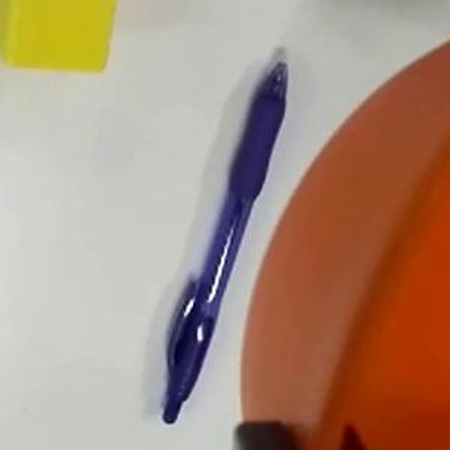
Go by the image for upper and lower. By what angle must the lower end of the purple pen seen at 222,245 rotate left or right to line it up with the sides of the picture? turn it right by 19 degrees
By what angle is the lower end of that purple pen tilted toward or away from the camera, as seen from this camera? away by 25 degrees
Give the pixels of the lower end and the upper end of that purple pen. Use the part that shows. 163,421 and 284,62
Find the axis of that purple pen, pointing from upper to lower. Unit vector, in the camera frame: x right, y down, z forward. x=-0.29, y=0.87, z=0.39
